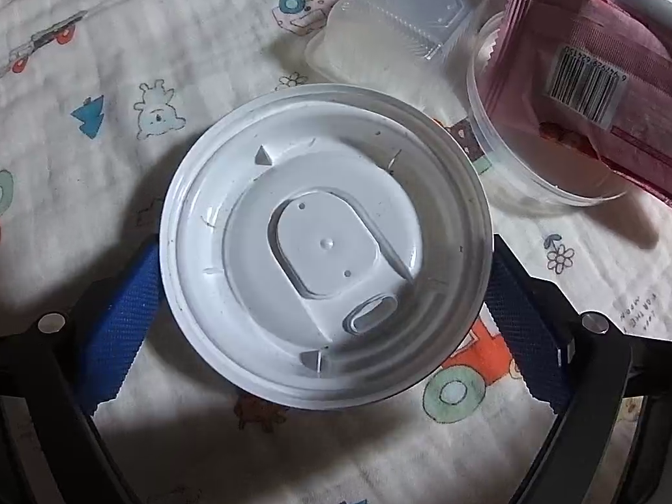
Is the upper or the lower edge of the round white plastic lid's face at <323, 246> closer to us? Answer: Lower
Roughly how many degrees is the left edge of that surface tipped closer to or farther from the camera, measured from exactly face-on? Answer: 0°
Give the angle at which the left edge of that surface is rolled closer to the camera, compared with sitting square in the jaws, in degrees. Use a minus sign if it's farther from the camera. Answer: -1
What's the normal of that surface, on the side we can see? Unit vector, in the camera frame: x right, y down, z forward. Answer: x=0.02, y=-0.16, z=-0.99
